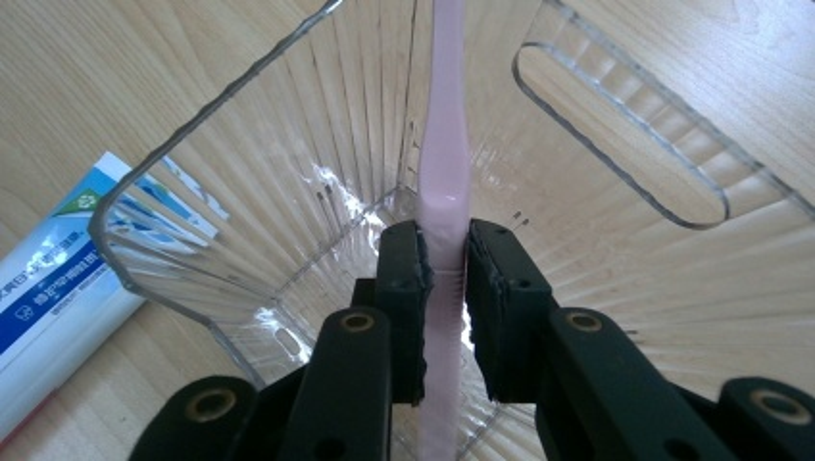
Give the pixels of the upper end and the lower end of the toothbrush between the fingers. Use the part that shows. (447, 0) and (442, 460)
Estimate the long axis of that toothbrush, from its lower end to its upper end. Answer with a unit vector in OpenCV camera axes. [0.00, -0.99, -0.16]
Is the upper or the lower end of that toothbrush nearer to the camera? Upper.
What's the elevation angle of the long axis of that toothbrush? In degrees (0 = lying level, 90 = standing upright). 25 deg.
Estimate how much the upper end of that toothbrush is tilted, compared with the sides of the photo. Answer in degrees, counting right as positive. 1
